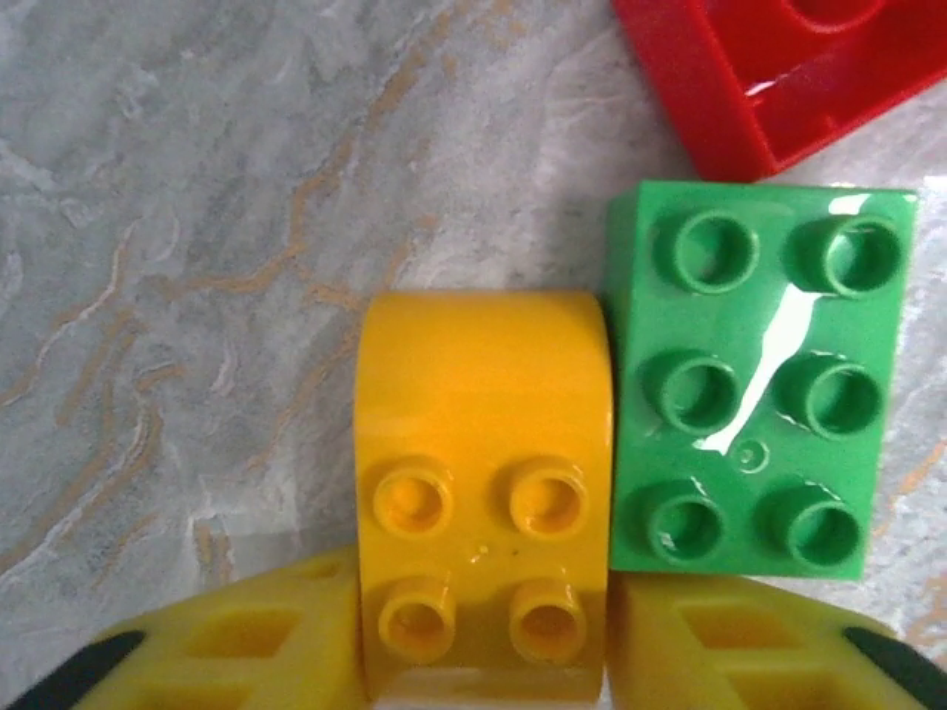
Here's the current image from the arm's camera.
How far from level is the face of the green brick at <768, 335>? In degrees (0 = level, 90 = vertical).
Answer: 2°
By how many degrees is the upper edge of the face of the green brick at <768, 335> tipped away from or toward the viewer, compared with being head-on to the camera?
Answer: toward the viewer by 7°
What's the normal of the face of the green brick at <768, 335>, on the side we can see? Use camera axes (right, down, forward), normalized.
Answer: x=-0.07, y=0.14, z=-0.99
